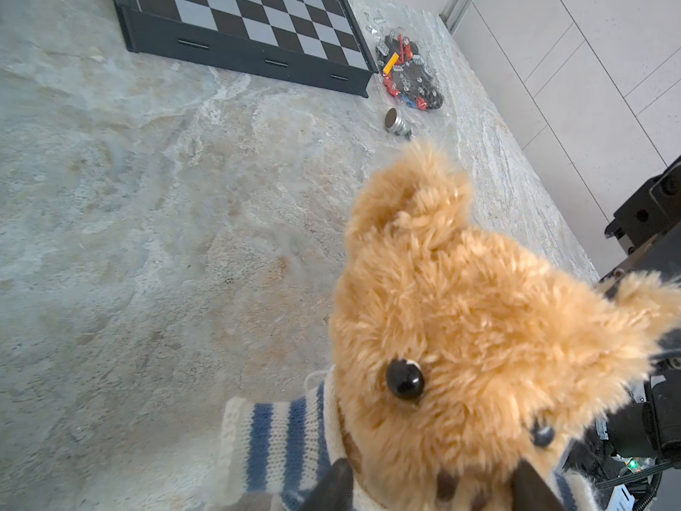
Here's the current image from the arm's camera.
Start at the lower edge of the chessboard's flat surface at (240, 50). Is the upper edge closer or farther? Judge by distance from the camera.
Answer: Closer
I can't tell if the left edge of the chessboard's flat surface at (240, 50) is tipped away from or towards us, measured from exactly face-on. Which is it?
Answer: Towards us
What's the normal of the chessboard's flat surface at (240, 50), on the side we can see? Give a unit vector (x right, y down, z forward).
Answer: (0.31, 0.89, -0.34)
